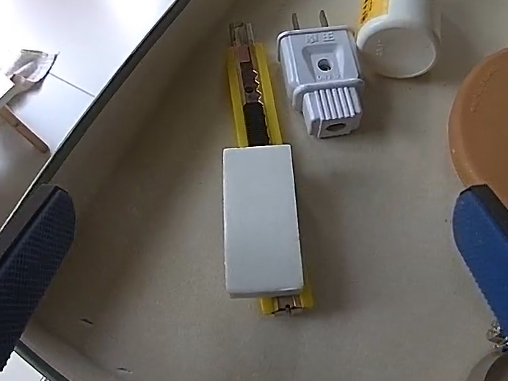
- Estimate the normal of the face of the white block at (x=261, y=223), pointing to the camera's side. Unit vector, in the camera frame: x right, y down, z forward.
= (-0.02, -0.39, -0.92)
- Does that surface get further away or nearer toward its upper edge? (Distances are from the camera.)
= further away
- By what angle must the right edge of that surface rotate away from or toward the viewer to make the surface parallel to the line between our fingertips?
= turn it 1° away from the viewer
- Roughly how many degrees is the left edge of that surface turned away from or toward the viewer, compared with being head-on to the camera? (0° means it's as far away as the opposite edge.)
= 0°
